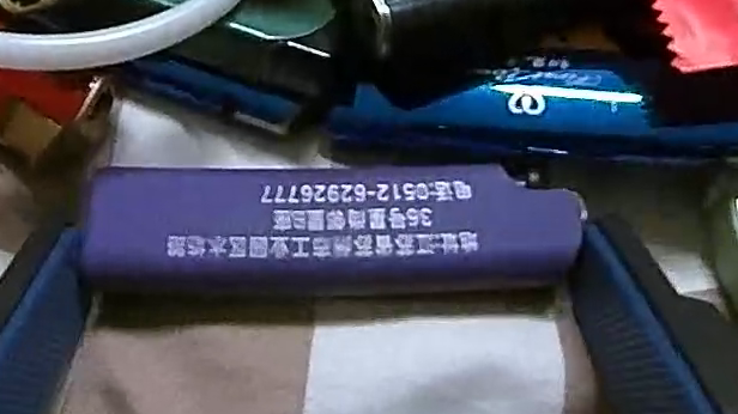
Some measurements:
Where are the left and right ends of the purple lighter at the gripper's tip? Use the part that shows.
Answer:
<79, 225> and <585, 226>
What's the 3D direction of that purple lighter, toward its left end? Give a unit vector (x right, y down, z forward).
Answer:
(-0.99, 0.00, -0.11)
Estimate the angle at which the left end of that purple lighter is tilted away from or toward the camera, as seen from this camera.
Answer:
Toward the camera by 4°.
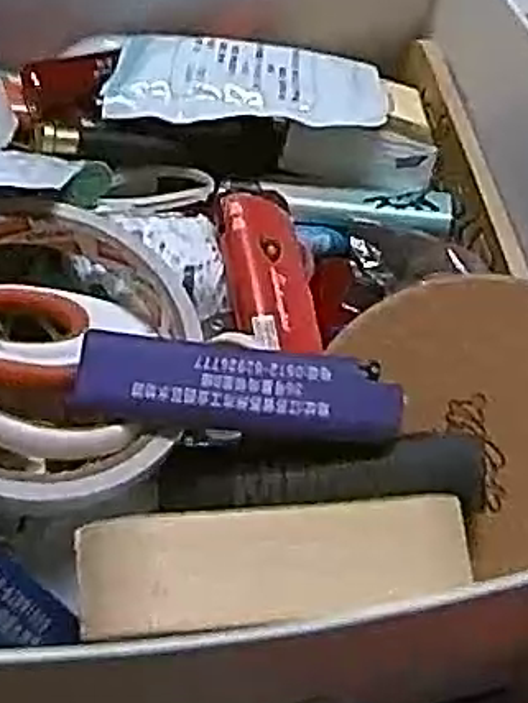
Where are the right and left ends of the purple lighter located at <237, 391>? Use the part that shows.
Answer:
<403, 407> and <72, 369>
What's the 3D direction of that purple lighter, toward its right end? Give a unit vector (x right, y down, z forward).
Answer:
(0.99, 0.11, 0.05)
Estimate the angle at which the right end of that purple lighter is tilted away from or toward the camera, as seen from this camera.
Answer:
Away from the camera by 2°.
